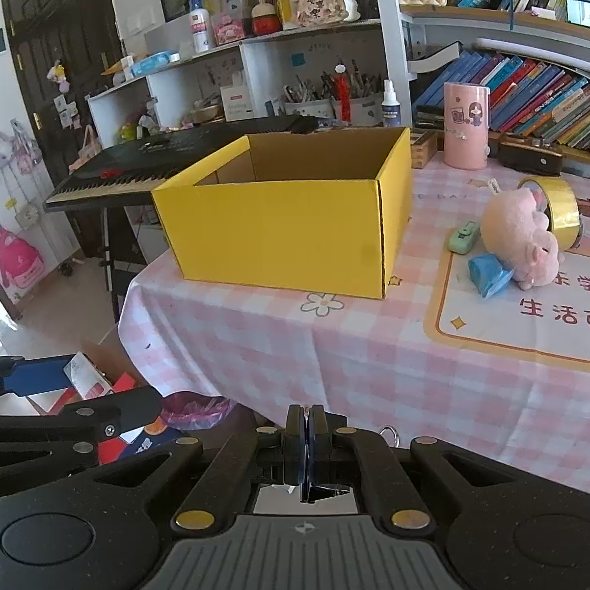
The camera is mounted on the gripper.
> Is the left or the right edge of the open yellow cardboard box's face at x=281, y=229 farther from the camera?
left
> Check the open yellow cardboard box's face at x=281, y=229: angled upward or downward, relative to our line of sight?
down
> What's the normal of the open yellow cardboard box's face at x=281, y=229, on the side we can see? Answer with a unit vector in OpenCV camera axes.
(-0.36, 0.61, -0.70)
